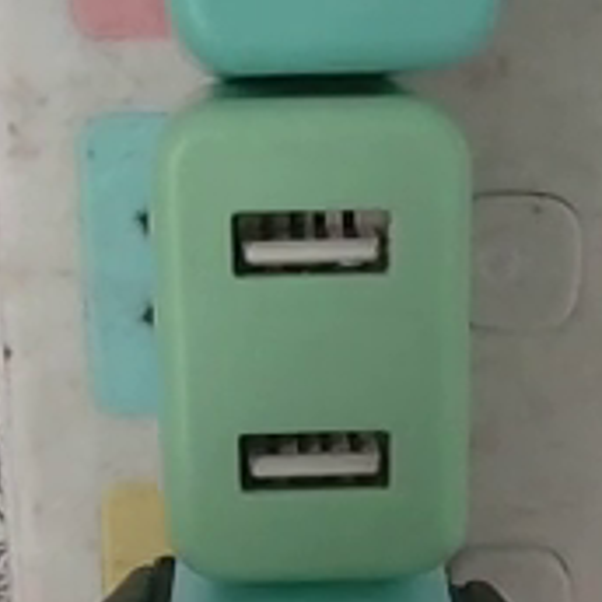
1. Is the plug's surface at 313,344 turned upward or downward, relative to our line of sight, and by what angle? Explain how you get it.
Normal (right, down, forward): (0.01, 0.20, -0.98)
Result: Down by 14 deg.
